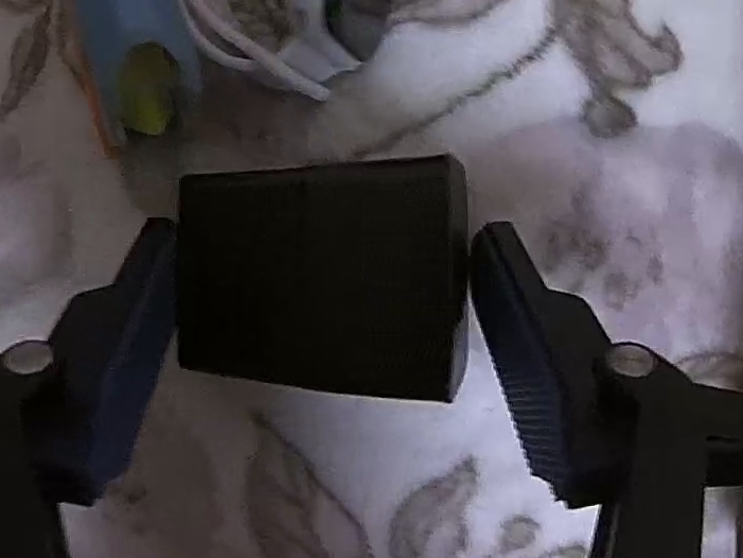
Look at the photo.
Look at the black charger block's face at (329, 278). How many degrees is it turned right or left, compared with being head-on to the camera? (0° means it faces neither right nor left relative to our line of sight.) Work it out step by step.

Normal (right, down, forward): [-0.23, 0.13, -0.96]
Result: Left by 17 degrees.

